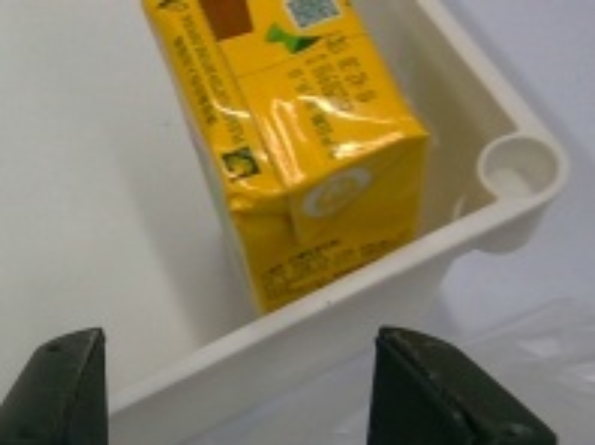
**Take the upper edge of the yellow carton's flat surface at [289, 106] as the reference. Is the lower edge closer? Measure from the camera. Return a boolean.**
True

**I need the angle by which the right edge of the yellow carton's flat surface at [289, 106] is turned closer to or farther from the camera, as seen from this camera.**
7 degrees closer to the camera

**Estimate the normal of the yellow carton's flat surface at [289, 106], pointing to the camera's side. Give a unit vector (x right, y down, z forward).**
(-0.08, -0.46, -0.89)

